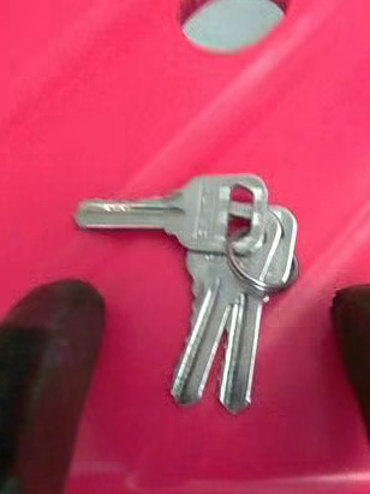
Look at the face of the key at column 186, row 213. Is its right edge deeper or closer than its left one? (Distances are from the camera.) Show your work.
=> Normal (right, down, forward): (-0.22, -0.32, -0.92)
Result: Closer.
